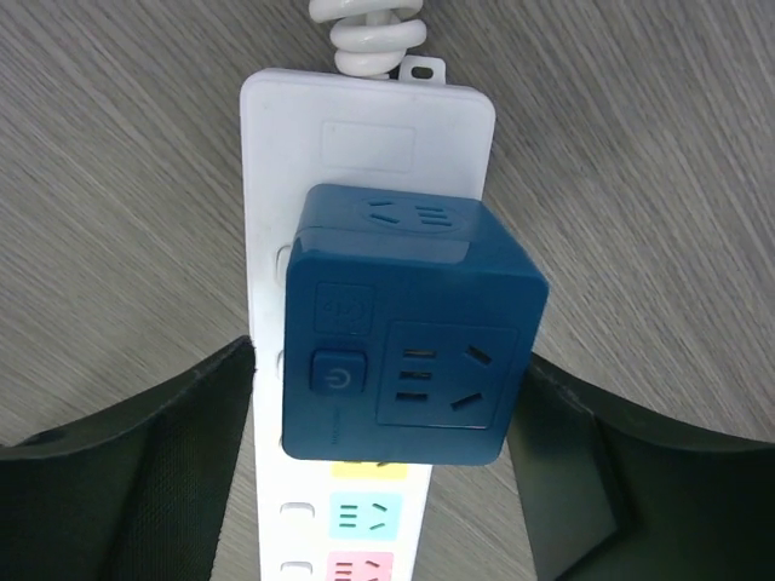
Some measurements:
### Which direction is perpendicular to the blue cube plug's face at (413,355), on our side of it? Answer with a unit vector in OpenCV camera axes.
[0.08, 0.44, -0.90]

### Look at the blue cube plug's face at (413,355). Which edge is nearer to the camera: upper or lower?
The upper edge

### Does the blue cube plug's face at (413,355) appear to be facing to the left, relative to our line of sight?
No

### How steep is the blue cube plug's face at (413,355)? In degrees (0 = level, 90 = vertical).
2°

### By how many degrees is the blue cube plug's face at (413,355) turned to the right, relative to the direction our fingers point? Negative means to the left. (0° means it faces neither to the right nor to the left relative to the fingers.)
4

